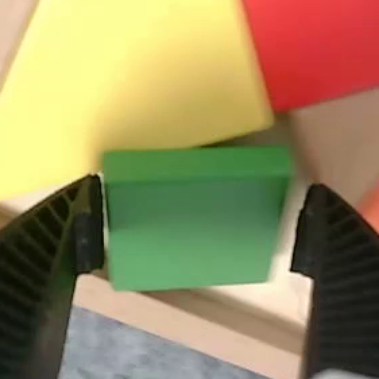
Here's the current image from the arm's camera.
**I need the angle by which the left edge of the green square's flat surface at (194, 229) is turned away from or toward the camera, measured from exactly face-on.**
toward the camera by 6°

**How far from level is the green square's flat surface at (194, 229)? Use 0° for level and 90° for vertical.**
8°

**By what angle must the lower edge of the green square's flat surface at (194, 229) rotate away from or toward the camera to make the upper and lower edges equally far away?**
turn it toward the camera by 45°

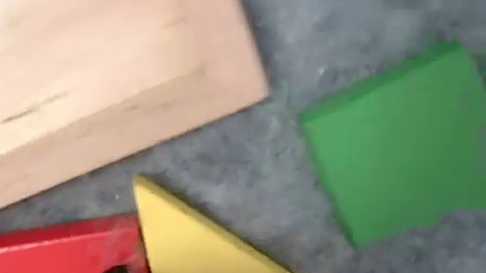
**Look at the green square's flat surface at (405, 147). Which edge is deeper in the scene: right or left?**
the right edge

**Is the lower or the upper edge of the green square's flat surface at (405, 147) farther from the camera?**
the lower edge

